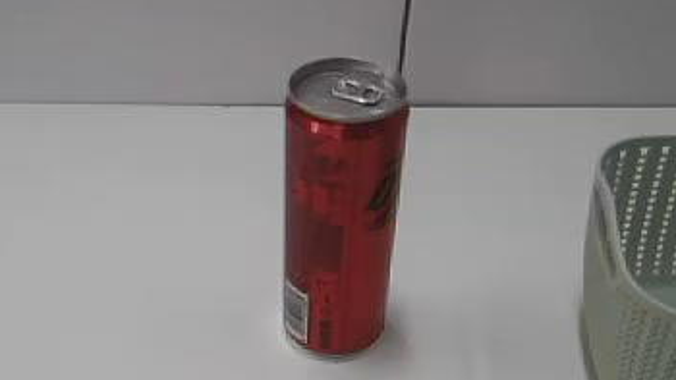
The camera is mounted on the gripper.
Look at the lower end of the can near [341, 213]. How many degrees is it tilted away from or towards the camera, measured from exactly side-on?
38° away
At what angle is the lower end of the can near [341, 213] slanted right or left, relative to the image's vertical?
7° left
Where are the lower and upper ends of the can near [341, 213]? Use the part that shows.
[324, 354] and [359, 61]
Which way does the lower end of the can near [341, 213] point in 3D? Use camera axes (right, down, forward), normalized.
(-0.09, 0.81, 0.59)
